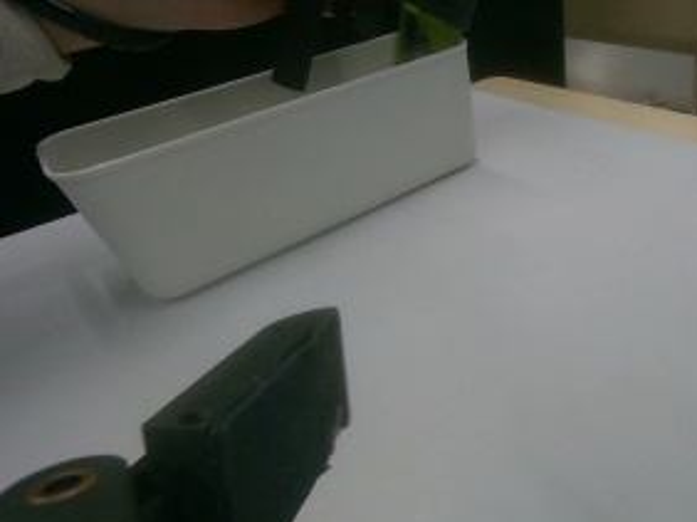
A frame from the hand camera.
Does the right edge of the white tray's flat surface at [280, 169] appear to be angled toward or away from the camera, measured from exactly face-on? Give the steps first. Normal (right, down, forward): x=0.41, y=0.40, z=-0.82
Result: Away
